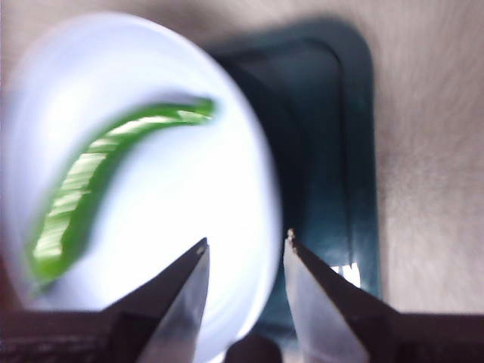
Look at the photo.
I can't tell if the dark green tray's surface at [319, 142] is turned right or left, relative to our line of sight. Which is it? Left.
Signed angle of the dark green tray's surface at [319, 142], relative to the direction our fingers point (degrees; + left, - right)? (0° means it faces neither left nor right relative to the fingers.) 28
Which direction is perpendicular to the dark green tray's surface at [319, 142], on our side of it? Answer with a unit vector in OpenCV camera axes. (-0.47, 0.12, -0.88)
